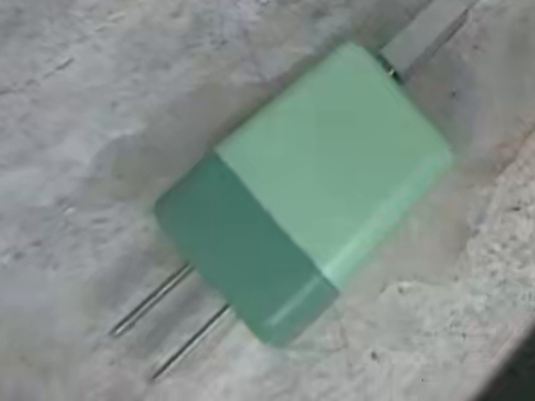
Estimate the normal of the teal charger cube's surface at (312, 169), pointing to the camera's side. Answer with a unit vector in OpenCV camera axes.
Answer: (-0.08, -0.20, -0.98)
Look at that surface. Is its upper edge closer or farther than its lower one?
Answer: Farther.
